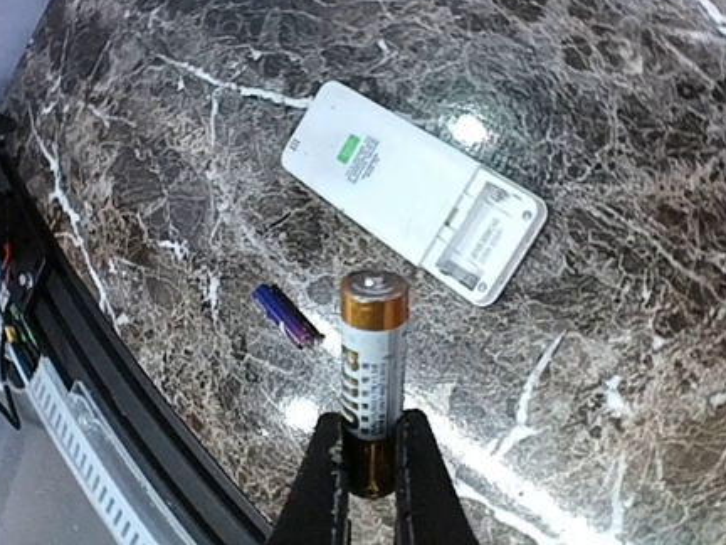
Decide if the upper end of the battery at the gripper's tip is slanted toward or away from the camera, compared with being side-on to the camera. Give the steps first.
Ends: upper x=378, y=271; lower x=366, y=497
Axis, lower to upper (right, down, forward): [0.04, -0.92, -0.38]
Result: Toward.
